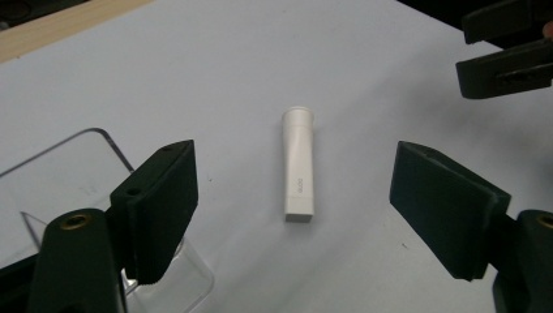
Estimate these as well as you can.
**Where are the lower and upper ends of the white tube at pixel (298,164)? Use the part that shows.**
(300,222) and (296,107)

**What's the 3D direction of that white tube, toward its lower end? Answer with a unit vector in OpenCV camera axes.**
x=-0.01, y=0.85, z=-0.52

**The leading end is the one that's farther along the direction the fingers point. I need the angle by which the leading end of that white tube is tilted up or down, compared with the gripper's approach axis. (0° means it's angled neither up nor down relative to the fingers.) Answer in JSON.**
{"direction": "up", "degrees": 41}

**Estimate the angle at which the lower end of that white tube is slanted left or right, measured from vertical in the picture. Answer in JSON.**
{"direction": "right", "degrees": 2}

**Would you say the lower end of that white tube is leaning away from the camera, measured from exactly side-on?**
No.

